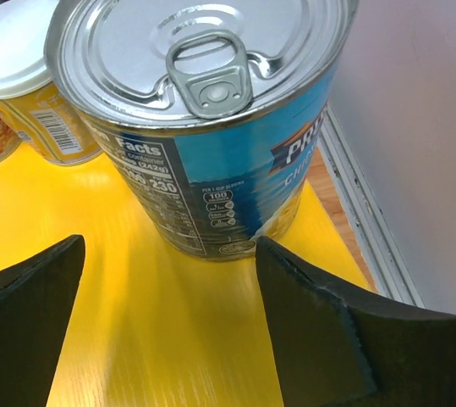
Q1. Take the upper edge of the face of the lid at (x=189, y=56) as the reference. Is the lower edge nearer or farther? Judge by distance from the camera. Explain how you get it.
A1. Normal (right, down, forward): [-0.06, -0.39, -0.92]
Result: nearer

